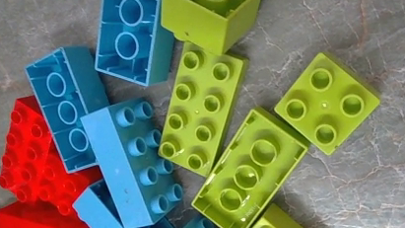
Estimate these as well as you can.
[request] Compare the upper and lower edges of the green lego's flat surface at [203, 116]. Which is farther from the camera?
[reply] The lower edge.
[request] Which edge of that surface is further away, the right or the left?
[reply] The left edge.
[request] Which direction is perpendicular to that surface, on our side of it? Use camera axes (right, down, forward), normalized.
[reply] (-0.40, 0.19, -0.89)
